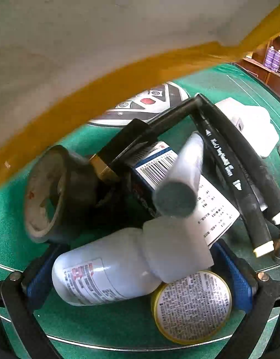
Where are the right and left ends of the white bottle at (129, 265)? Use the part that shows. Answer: (203, 235) and (53, 286)
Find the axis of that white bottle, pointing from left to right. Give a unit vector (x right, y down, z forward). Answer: (0.91, -0.41, -0.04)
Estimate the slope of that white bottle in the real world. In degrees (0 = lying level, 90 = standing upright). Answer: 16 deg
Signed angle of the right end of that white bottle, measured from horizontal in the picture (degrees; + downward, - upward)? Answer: -19
